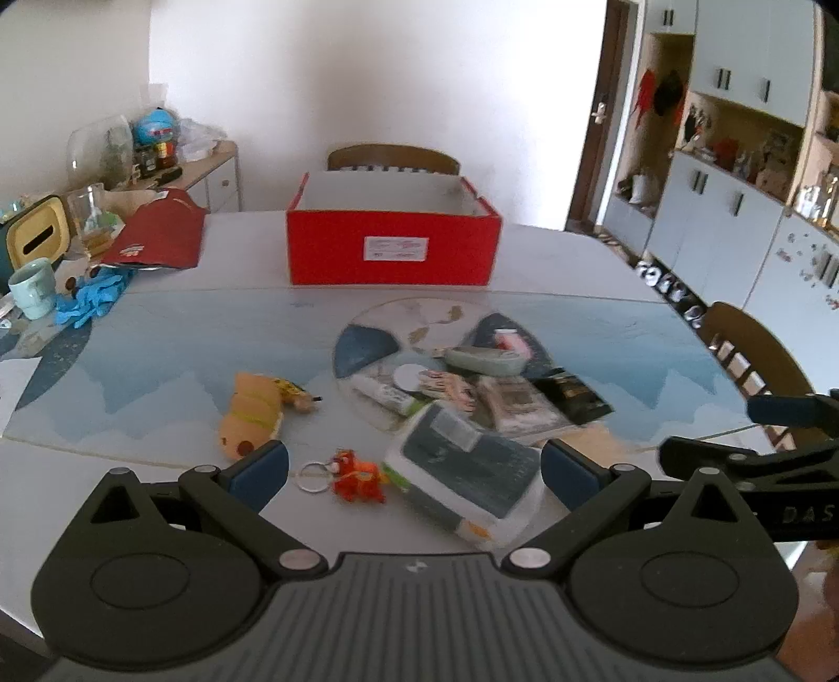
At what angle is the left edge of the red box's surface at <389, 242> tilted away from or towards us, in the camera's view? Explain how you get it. Normal (right, down, forward): x=0.14, y=0.67, z=-0.73
Result: 5 deg towards us.
